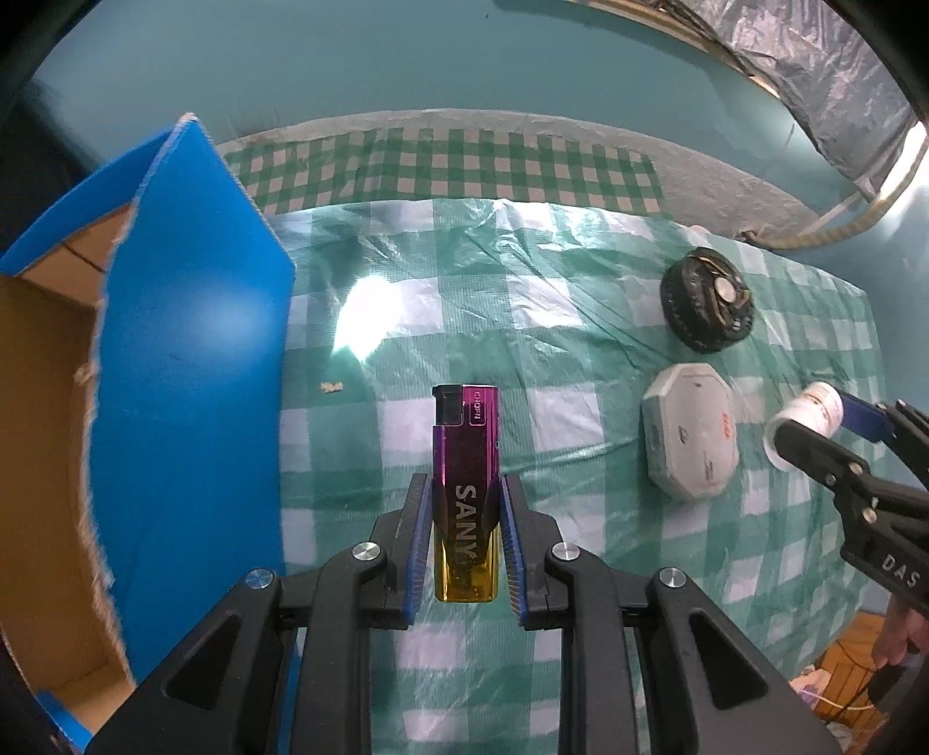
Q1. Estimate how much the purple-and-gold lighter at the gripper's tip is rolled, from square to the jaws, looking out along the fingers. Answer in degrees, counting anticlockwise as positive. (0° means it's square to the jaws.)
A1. 0

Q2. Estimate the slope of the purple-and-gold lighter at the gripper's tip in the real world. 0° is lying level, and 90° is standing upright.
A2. 6 degrees.

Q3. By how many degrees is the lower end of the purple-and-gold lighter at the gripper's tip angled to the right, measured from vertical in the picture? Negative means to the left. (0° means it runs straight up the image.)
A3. -1

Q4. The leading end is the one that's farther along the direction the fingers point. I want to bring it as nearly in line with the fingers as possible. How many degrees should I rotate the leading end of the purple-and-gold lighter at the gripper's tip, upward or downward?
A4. Turn it 71 degrees down.

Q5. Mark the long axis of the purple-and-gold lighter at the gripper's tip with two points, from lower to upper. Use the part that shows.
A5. column 464, row 603 and column 467, row 384

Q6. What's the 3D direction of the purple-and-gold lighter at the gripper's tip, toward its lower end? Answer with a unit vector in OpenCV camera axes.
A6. [-0.01, 0.99, -0.10]

